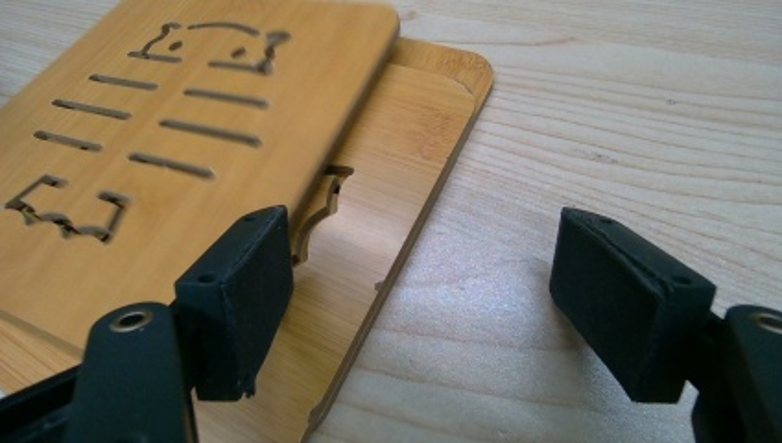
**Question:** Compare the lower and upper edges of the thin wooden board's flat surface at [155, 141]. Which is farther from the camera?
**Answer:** Upper

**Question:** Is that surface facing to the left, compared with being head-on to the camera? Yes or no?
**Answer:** Yes

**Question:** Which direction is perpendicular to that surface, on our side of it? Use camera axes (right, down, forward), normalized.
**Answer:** x=-0.12, y=-0.48, z=-0.87

